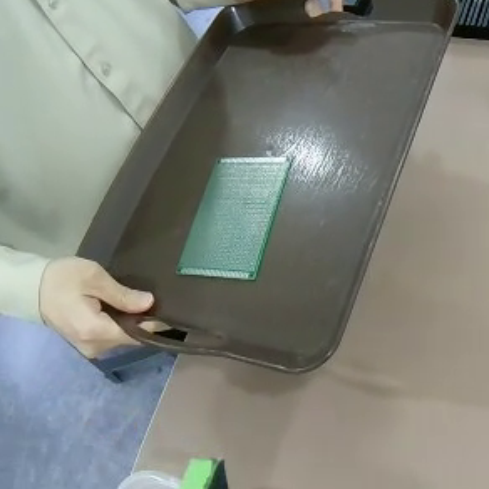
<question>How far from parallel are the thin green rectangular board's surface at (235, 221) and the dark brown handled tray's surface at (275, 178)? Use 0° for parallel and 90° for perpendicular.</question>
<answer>1 deg</answer>
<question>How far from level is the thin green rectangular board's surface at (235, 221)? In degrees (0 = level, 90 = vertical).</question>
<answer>3 deg</answer>
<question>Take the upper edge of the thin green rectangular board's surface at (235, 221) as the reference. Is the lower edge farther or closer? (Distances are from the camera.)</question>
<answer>Closer</answer>
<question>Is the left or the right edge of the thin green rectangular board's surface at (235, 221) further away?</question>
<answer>The left edge</answer>
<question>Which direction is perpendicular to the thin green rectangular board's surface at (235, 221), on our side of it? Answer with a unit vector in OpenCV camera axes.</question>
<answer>[-0.45, -0.48, -0.76]</answer>
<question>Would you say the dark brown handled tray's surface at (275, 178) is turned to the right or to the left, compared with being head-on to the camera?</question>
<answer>To the left</answer>
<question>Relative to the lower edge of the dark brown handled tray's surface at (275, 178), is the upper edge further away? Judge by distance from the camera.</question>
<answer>Yes</answer>
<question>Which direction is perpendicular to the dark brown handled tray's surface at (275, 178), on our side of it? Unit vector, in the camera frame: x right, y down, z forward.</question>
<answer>[-0.44, -0.48, -0.76]</answer>
